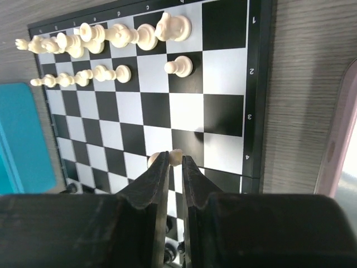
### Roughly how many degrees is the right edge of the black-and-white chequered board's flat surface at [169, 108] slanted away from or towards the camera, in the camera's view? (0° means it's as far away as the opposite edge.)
Towards the camera by 33 deg.

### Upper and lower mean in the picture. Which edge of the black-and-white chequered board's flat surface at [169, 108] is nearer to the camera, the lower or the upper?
The upper edge.

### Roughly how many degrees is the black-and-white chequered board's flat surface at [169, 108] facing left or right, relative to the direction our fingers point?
Left by 34 deg.

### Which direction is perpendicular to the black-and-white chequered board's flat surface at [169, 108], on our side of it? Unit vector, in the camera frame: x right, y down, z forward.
(-0.51, 0.28, -0.81)

